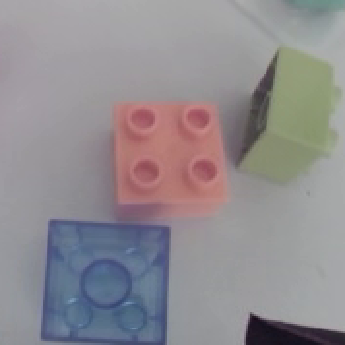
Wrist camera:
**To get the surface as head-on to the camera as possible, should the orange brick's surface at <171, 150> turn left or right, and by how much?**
Turn it left by 8 deg.

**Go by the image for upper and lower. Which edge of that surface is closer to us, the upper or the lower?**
The lower edge.

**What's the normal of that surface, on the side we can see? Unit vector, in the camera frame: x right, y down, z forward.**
x=0.12, y=-0.36, z=-0.93

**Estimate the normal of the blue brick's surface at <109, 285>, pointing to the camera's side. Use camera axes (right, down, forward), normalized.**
x=0.13, y=-0.32, z=-0.94

